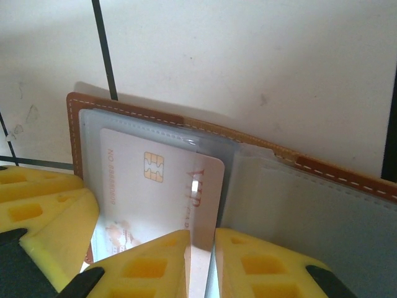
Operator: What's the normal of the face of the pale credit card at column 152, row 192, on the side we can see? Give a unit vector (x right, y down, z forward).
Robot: x=-0.43, y=0.31, z=-0.85
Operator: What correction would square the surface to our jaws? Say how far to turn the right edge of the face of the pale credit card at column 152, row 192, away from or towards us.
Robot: turn it 25 degrees away from us
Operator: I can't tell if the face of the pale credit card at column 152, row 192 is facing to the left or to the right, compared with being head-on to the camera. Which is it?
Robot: left
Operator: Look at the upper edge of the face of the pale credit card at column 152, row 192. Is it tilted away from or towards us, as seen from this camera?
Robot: towards
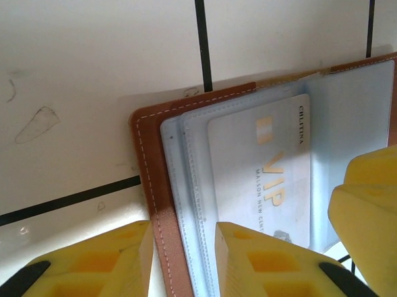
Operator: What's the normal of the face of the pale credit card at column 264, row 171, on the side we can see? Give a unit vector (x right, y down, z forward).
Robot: x=0.45, y=0.26, z=-0.85
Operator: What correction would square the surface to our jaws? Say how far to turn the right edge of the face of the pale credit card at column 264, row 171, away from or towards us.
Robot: turn it 23 degrees towards us
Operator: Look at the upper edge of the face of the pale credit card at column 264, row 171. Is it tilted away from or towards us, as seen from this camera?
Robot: towards
